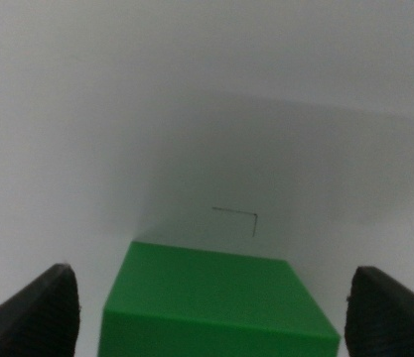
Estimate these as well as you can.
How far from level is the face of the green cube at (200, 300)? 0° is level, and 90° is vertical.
84 deg.
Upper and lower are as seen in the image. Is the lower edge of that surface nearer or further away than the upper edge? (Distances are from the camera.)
Nearer.
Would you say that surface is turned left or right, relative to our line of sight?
Right.
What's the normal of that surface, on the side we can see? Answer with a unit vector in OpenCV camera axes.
[0.17, -0.97, -0.16]
